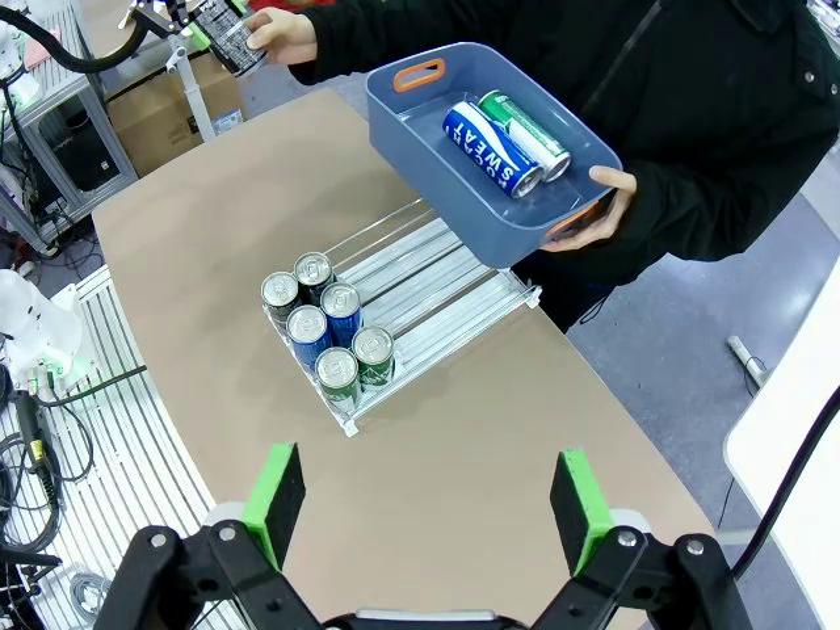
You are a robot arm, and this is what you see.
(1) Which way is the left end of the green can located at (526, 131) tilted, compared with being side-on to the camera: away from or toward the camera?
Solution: away from the camera
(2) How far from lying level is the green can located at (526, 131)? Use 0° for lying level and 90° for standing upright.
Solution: 2°
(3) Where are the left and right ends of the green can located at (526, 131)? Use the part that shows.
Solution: (485, 94) and (565, 170)
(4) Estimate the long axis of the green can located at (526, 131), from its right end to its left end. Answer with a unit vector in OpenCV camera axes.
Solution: (-0.58, -0.77, 0.27)
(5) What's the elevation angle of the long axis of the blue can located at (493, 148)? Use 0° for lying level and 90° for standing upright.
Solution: 5°
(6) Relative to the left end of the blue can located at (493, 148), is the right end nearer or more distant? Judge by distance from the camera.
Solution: nearer
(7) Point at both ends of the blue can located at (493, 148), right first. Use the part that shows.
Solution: (533, 188) and (452, 109)
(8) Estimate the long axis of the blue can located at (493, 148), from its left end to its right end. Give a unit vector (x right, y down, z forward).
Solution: (0.62, 0.76, -0.21)
